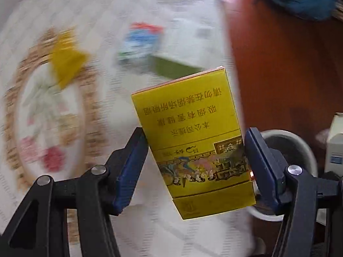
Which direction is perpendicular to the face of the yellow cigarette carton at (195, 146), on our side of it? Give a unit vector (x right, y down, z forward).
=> [-0.13, 0.32, -0.94]
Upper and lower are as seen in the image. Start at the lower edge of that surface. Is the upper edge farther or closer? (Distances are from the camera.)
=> closer
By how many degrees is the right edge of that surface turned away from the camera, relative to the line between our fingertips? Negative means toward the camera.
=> -1
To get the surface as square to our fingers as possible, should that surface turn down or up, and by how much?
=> turn it 11 deg down
